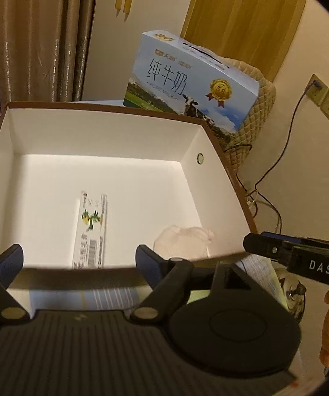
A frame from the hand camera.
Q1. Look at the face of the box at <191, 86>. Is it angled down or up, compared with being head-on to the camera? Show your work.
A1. Normal (right, down, forward): [-0.43, 0.59, -0.68]
Result: down

